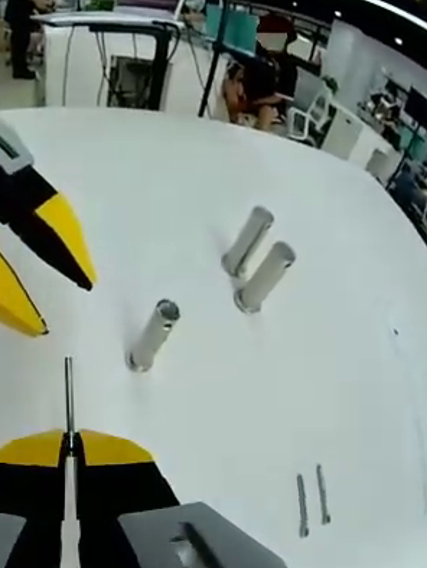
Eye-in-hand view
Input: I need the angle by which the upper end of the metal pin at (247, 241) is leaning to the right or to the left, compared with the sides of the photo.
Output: Right by 32 deg.
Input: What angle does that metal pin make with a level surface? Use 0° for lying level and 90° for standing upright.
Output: 89 deg.
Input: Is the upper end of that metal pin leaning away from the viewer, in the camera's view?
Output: No.
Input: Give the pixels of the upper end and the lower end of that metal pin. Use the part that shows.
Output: (266, 210) and (227, 272)
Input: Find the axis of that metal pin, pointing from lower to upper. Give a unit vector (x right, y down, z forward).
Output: x=0.43, y=-0.60, z=-0.68
